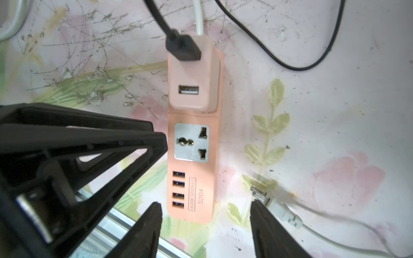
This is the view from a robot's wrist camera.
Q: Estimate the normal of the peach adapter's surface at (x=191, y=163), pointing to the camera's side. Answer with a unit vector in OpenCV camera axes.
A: [-0.17, 0.16, -0.97]
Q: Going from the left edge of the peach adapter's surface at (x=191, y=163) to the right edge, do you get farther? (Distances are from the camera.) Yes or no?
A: no
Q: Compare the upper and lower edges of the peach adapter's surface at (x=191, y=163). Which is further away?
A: the lower edge
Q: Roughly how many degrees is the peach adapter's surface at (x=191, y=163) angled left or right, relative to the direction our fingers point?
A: left by 11 deg
